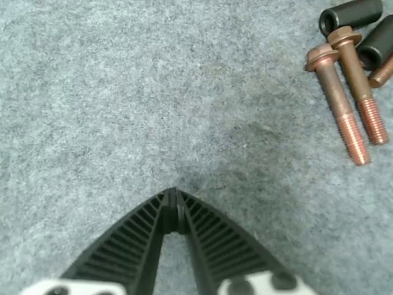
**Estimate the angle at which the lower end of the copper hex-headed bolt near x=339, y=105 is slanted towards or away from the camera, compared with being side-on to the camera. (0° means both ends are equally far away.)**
13° towards

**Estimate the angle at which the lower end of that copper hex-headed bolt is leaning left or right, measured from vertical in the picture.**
21° right

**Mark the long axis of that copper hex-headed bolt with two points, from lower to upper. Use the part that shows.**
x=362, y=164 and x=317, y=47

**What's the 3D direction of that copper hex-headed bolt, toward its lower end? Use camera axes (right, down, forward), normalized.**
x=0.24, y=0.94, z=-0.22

